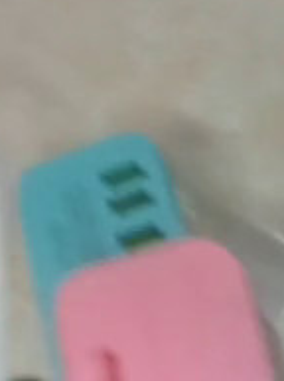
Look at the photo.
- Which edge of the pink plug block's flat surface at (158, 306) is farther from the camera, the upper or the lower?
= Upper.
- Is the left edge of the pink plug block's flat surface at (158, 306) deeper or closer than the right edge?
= Deeper.
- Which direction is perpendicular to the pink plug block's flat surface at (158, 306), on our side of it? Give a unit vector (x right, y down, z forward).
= x=-0.28, y=-0.33, z=-0.90
